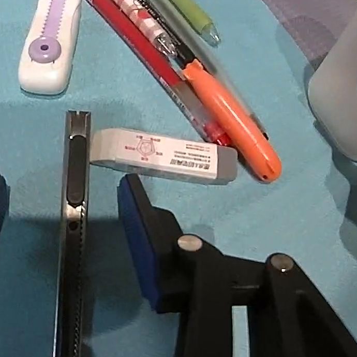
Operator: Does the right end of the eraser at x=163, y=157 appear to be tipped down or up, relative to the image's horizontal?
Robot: down
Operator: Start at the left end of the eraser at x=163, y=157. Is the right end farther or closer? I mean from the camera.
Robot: farther
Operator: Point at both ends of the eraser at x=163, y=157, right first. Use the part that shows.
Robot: x=237, y=171 and x=90, y=142
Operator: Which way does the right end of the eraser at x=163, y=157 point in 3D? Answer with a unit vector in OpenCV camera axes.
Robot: x=0.96, y=0.19, z=0.21
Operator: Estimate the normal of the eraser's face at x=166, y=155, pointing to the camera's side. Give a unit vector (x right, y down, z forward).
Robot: x=0.26, y=-0.27, z=-0.93
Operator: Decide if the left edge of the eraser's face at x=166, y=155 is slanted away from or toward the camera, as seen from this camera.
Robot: toward the camera
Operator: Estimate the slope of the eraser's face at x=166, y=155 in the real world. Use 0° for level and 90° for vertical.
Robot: 3 degrees
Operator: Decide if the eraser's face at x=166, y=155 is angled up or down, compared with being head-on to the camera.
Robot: up
